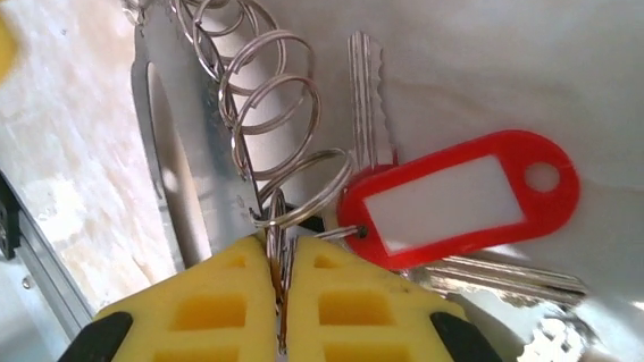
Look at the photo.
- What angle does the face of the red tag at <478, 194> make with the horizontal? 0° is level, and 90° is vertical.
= 6 degrees.
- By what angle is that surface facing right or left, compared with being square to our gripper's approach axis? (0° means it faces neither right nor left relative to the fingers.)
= 38 degrees left.
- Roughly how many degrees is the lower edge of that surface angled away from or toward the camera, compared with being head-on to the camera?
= 20 degrees away from the camera.
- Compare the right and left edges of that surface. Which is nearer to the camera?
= The right edge.
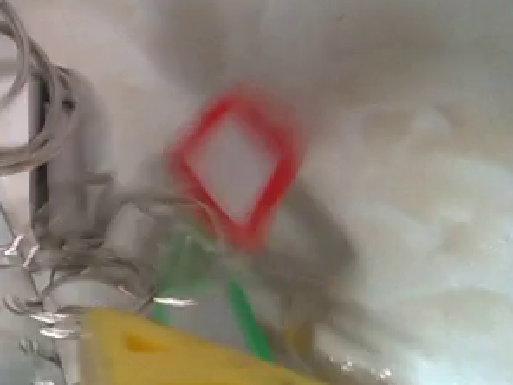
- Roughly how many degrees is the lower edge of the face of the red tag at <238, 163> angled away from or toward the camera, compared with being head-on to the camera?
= 9 degrees away from the camera.
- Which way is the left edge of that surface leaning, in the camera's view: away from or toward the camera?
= Away from the camera.
